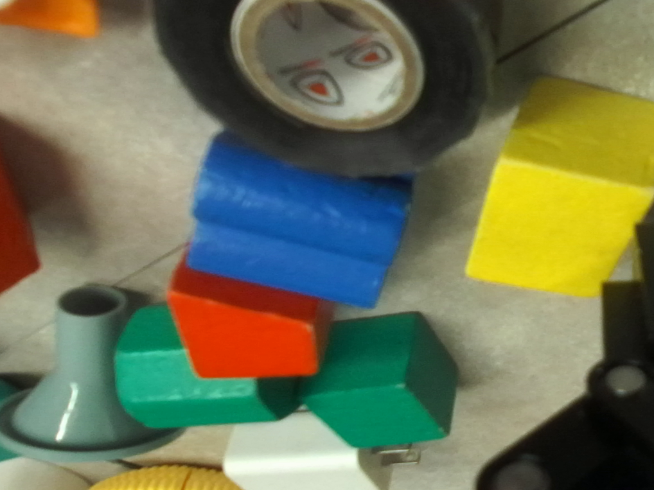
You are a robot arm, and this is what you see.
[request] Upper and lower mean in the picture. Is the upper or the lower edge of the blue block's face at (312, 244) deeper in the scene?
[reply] The lower edge.
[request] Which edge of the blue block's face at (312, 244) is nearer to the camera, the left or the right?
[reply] The right edge.
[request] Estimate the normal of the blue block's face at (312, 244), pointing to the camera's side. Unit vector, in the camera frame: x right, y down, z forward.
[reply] (-0.22, 0.72, -0.66)
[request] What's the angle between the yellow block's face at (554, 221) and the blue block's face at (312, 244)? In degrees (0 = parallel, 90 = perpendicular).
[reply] 4°.
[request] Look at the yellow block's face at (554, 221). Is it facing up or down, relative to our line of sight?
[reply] Down.
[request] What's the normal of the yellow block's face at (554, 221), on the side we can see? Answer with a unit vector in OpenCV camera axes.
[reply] (-0.22, 0.76, -0.60)
